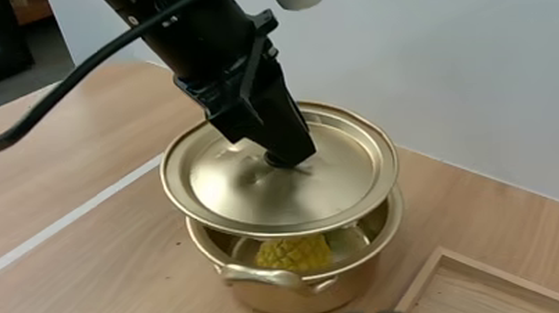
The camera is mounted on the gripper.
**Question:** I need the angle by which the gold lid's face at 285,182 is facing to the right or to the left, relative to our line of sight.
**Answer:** Left by 2 degrees.

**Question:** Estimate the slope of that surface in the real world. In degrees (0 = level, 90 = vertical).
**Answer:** 3 degrees.

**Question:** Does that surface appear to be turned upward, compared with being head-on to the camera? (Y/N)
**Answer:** Y

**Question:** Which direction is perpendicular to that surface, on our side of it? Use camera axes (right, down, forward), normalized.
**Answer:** (-0.02, -0.80, -0.60)

